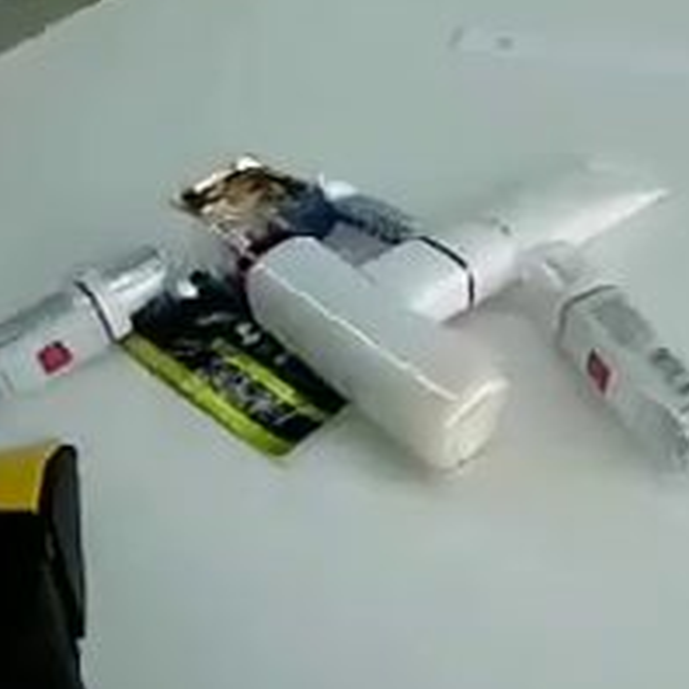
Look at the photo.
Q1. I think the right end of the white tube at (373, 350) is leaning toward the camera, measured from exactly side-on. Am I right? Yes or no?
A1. yes

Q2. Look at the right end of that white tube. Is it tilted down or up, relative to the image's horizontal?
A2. down

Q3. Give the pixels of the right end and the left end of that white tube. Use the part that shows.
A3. (492, 434) and (257, 261)

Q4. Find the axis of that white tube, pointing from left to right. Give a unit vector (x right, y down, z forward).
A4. [0.67, 0.52, -0.54]

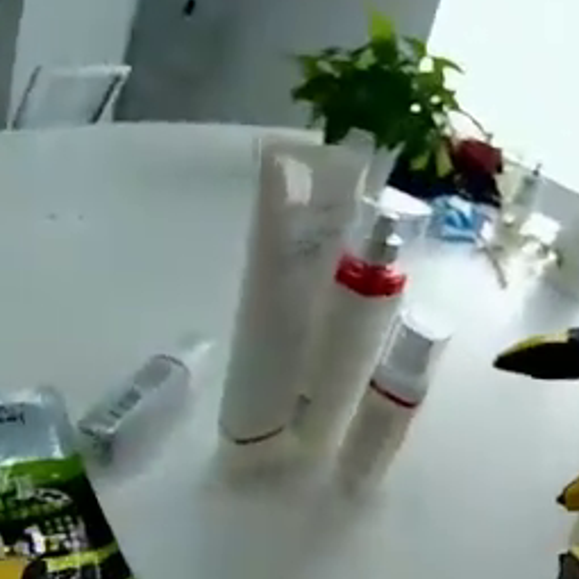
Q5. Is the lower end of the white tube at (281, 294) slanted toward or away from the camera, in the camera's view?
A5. away

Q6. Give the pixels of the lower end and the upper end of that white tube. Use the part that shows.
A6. (246, 447) and (318, 142)

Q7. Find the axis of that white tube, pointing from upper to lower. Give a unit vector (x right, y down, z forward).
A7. [-0.21, 0.89, 0.40]

